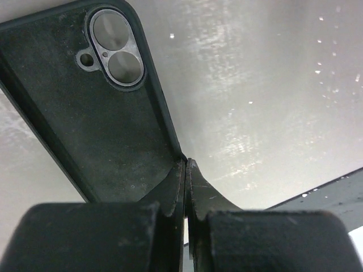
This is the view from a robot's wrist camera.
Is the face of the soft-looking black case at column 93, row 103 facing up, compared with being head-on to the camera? nope
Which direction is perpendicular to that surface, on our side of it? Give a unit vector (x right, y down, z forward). (0.21, 0.45, -0.87)
